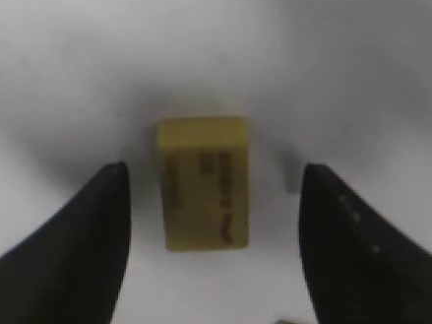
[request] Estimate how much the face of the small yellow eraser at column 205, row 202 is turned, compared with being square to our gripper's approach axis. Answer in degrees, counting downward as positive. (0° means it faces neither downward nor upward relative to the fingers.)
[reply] 2
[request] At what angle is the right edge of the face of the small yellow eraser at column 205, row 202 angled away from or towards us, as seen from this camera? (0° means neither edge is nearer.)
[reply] 2° away.
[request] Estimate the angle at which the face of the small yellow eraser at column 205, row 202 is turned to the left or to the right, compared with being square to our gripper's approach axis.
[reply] 2° right.
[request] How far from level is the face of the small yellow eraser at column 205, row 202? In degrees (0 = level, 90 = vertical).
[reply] 1°.
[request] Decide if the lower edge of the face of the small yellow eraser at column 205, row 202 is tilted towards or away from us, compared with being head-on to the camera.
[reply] Away.
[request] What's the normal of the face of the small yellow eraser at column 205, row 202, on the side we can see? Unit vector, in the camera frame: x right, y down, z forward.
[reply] (0.05, 0.55, -0.83)
